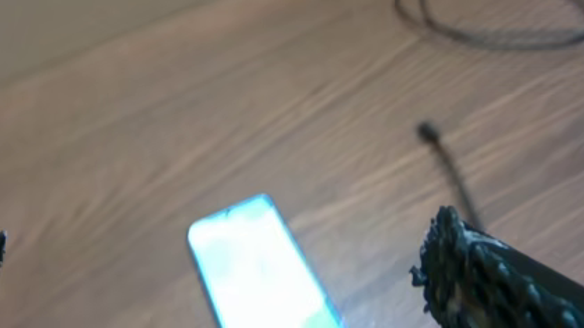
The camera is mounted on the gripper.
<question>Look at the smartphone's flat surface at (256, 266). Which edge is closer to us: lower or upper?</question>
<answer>lower</answer>
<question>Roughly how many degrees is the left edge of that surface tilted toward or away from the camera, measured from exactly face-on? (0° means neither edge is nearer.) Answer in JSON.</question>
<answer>{"direction": "away", "degrees": 8}</answer>
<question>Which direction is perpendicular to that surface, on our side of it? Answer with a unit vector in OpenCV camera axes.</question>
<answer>[-0.07, -0.60, -0.79]</answer>
